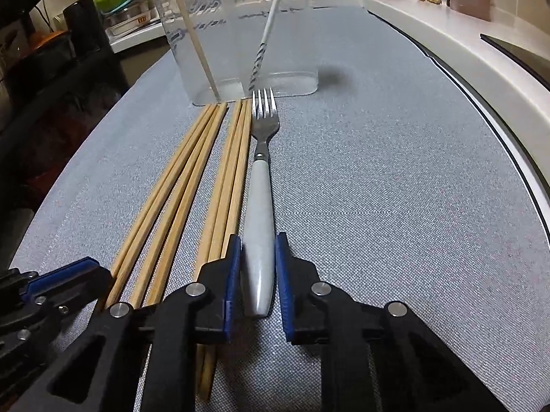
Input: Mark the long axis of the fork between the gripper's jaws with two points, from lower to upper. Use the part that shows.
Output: (255,316) and (265,88)
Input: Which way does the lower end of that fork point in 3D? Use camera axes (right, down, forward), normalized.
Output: (0.01, 0.77, -0.64)
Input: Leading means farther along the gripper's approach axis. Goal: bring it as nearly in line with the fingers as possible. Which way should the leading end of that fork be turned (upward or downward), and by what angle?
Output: turn it downward by 30°
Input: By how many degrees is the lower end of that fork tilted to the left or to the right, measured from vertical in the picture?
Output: to the left by 2°
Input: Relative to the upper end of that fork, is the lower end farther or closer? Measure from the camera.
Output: closer
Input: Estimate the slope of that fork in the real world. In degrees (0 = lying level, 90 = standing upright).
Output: 3°
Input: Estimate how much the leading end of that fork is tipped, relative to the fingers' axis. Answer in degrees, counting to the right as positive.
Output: 3
